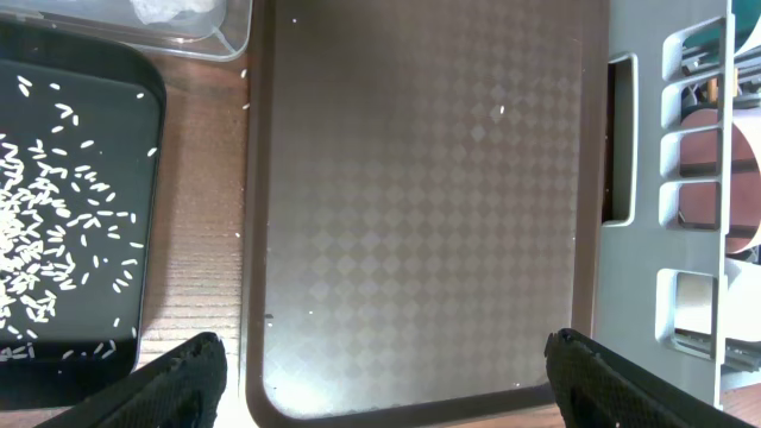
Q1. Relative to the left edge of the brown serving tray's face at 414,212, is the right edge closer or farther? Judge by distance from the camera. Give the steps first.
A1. Normal (right, down, forward): x=0.33, y=0.02, z=-0.94
Result: farther

